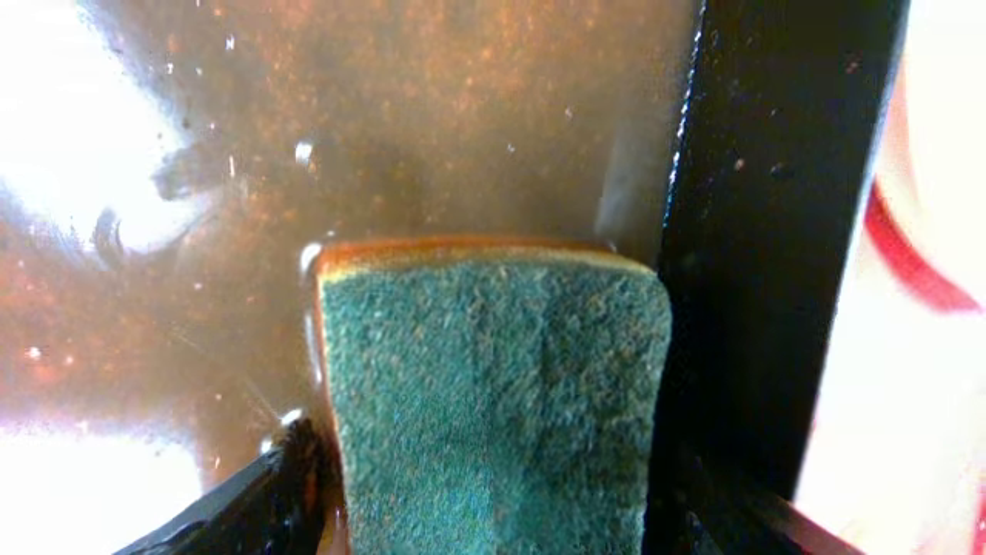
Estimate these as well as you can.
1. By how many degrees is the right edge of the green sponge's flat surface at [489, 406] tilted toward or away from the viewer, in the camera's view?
5 degrees away
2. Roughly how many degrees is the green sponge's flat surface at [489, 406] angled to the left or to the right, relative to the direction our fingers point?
5 degrees right
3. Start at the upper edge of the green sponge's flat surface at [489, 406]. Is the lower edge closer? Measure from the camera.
no
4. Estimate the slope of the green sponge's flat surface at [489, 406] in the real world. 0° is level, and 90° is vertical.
12 degrees
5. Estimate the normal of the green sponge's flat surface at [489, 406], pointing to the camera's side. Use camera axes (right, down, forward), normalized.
[0.08, 0.16, -0.98]
